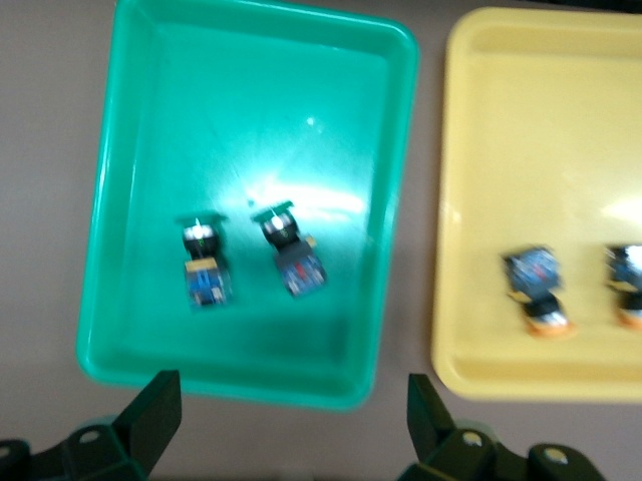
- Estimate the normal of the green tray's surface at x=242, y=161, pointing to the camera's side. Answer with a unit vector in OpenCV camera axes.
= (0.04, 0.03, -1.00)
